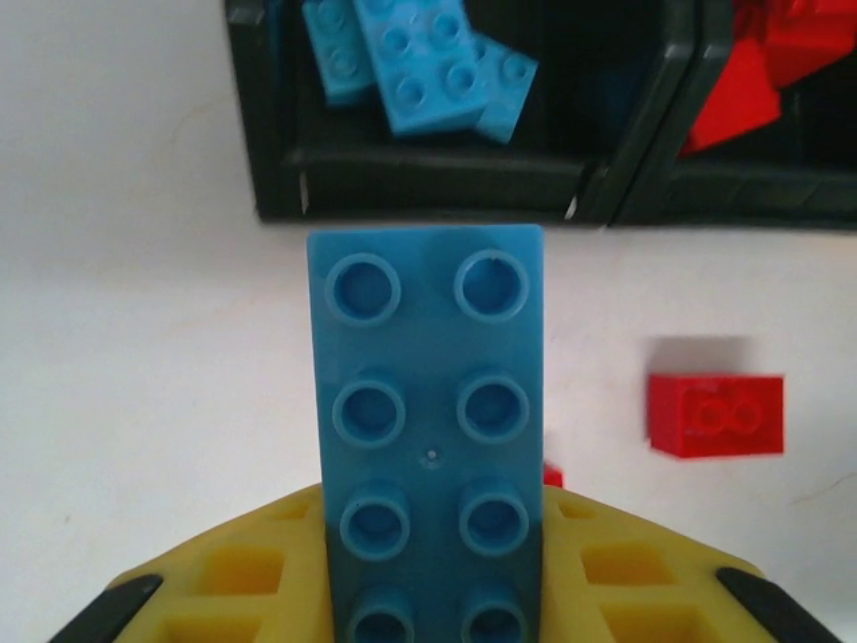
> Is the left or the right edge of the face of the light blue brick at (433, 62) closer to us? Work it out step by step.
Normal (right, down, forward): x=0.17, y=0.05, z=-0.98
Result: left
